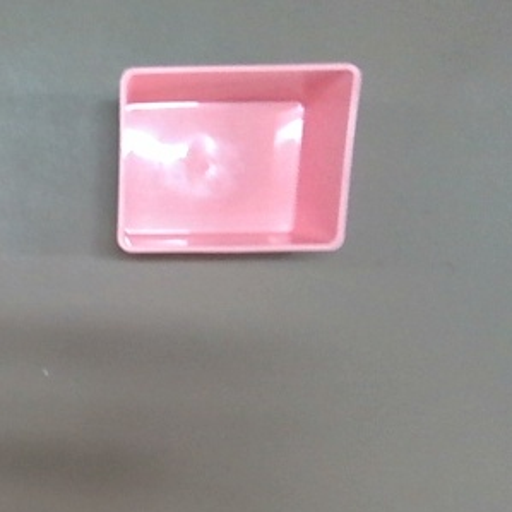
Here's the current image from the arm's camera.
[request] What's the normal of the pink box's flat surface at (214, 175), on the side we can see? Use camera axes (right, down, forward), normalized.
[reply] x=0.29, y=0.09, z=-0.95
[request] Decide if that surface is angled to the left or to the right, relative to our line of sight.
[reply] Right
